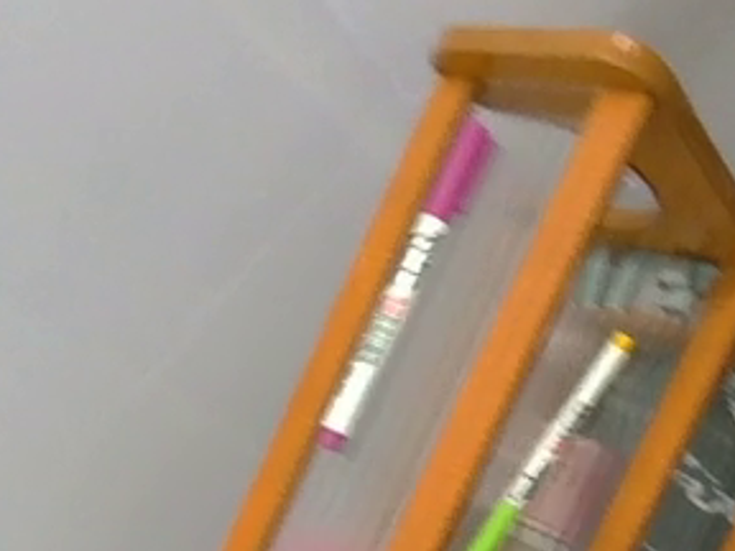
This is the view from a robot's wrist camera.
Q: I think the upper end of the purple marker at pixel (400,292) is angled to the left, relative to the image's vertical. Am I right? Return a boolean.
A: False
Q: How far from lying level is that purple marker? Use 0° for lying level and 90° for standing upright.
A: 2 degrees
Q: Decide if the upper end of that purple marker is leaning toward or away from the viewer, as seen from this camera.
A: Away from the viewer
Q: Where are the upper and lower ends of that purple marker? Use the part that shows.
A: (483,124) and (325,447)
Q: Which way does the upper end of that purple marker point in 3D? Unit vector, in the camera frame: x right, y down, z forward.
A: [0.45, -0.86, 0.22]
